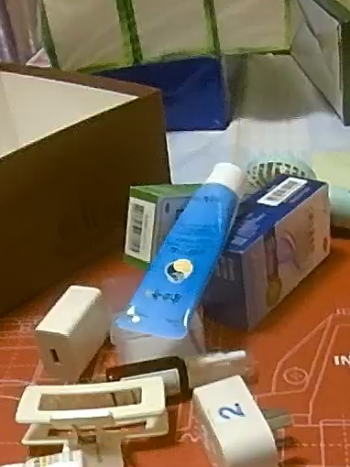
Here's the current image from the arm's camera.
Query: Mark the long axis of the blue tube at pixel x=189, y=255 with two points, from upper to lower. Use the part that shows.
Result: x=235, y=165 and x=144, y=345
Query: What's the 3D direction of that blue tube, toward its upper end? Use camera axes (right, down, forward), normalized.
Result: [0.40, -0.78, 0.48]
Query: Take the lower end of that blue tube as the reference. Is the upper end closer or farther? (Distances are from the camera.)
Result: farther
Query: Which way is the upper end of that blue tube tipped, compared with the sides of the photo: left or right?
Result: right
